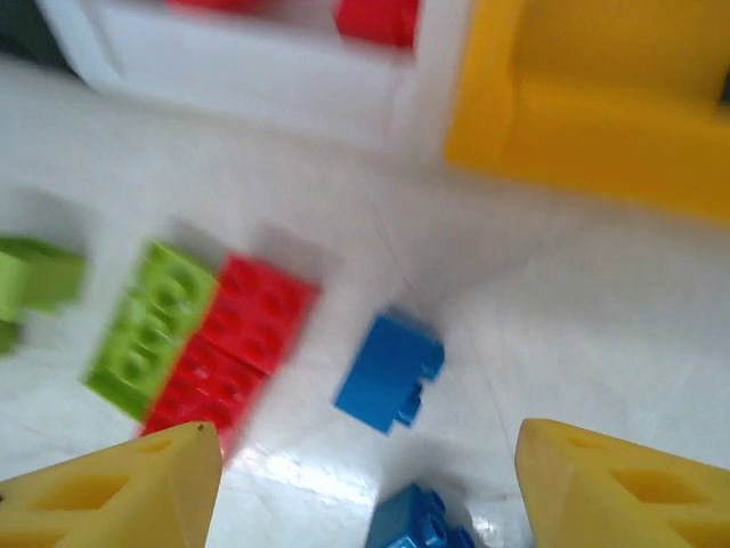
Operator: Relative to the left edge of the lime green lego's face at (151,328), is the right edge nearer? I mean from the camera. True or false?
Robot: true
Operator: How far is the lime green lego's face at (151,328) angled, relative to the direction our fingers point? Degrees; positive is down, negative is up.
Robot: -24
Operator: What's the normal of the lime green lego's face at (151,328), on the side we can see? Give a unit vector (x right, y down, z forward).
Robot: (-0.16, 0.04, -0.99)
